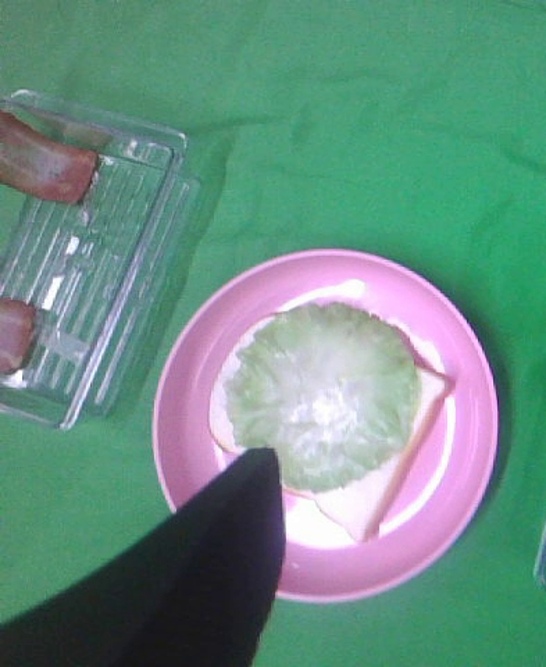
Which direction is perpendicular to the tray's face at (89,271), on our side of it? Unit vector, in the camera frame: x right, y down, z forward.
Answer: (-0.32, -0.15, -0.94)
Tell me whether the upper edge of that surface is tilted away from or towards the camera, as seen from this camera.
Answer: Away.
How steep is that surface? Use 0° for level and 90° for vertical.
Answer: 0 deg.
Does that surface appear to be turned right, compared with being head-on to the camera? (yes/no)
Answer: No.
